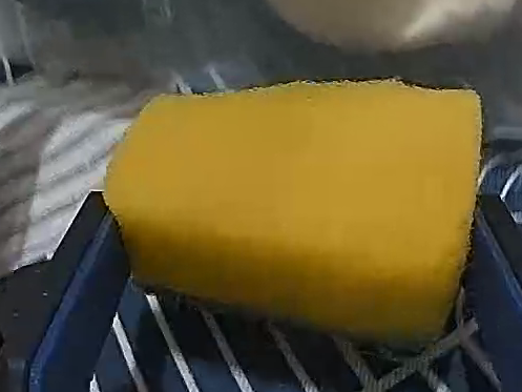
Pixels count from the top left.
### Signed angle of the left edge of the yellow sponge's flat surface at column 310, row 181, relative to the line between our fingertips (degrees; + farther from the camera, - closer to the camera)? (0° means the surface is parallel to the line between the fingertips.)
8

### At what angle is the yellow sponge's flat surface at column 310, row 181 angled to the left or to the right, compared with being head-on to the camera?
7° to the left

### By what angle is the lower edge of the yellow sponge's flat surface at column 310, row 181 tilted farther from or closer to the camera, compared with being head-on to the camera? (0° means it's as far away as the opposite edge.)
33° closer to the camera

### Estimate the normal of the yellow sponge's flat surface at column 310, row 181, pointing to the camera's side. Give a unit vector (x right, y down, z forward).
[-0.16, -0.53, -0.83]

